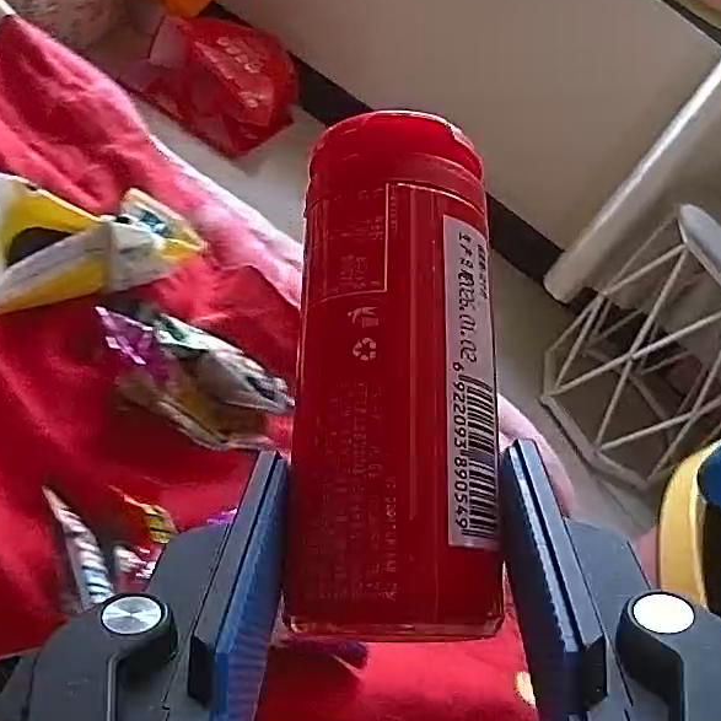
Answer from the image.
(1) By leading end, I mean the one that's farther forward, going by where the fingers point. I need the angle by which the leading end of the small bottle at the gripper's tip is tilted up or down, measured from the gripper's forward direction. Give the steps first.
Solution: Ends: upper 395,112; lower 393,639
Axis, lower to upper (right, down, forward): [0.02, -0.93, 0.37]
Fingers: [0.02, -0.35, 0.94]
Result: up by 48°
